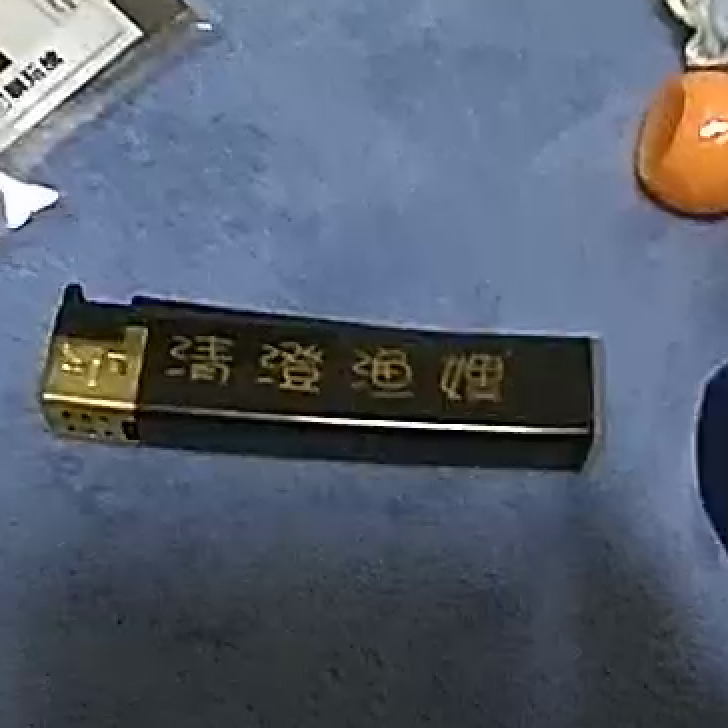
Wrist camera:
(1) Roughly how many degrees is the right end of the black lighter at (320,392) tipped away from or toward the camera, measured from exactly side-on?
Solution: toward the camera by 2°
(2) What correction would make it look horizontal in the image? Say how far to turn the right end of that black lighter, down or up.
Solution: turn it up by 4°
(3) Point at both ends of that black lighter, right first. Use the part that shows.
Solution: (602,405) and (39,366)
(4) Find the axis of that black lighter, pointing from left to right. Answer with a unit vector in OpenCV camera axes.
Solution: [1.00, 0.07, 0.00]
